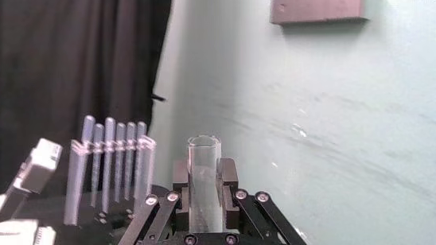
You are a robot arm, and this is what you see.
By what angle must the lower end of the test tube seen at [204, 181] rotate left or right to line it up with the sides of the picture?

turn it left by 3 degrees

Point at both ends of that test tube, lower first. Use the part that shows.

[206, 232] and [202, 135]

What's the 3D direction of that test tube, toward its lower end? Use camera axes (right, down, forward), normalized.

[0.05, 1.00, 0.03]

